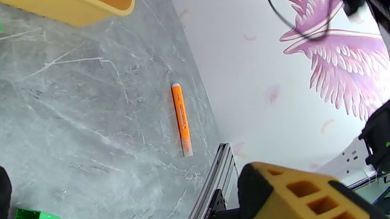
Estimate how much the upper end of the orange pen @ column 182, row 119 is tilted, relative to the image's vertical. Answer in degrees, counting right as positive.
-10
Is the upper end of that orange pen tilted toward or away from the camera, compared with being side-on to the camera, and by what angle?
7 degrees away
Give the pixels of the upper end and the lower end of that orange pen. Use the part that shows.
column 175, row 83 and column 188, row 156
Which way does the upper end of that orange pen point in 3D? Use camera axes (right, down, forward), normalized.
[-0.20, -0.97, 0.15]
